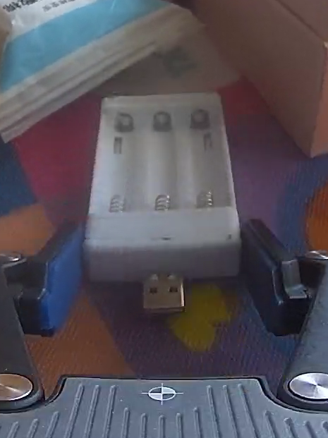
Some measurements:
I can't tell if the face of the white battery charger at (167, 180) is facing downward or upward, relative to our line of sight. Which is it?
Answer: upward
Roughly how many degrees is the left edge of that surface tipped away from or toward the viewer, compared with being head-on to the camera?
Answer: 4 degrees away from the viewer
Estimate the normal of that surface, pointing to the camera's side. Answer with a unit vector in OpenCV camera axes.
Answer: x=-0.05, y=-0.66, z=-0.75
